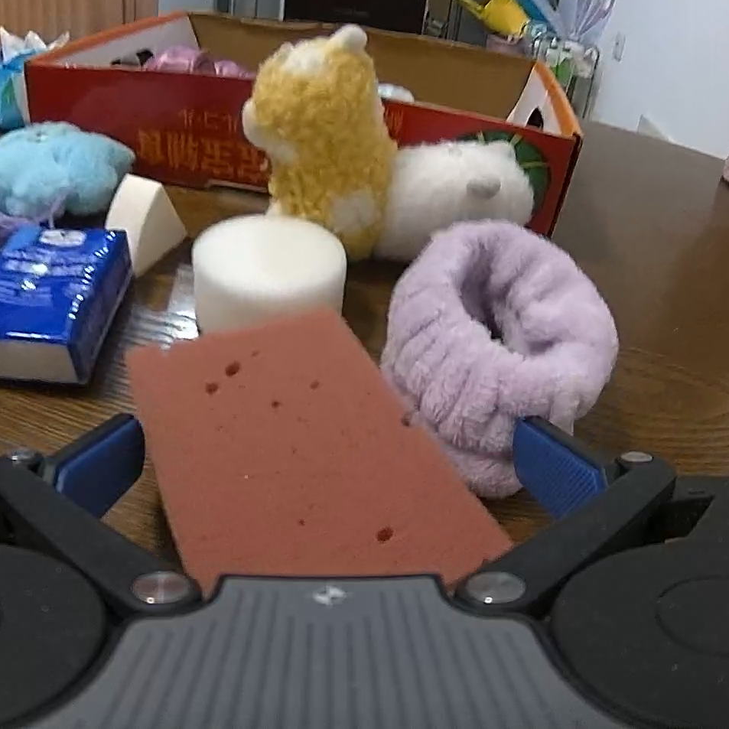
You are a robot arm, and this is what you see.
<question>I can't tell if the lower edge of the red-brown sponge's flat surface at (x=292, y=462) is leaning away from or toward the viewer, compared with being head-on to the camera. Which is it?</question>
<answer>Toward</answer>
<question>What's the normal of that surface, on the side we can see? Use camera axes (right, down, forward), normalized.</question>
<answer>[0.07, -0.68, -0.73]</answer>
